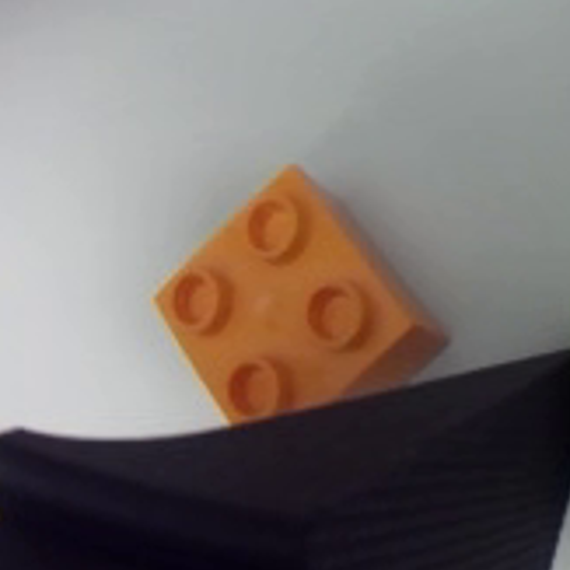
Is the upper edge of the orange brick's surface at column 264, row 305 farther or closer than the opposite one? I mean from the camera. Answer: Farther
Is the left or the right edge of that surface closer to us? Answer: Right
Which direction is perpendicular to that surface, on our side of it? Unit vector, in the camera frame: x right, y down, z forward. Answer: (-0.44, -0.21, -0.88)
